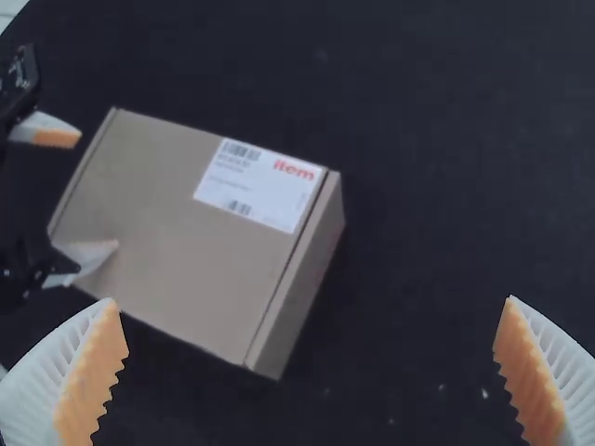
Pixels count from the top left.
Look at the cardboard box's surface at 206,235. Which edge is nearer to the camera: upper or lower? lower
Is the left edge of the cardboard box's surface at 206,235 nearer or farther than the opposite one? farther
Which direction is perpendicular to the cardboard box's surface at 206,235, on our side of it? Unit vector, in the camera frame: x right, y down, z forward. (-0.14, -0.36, -0.92)
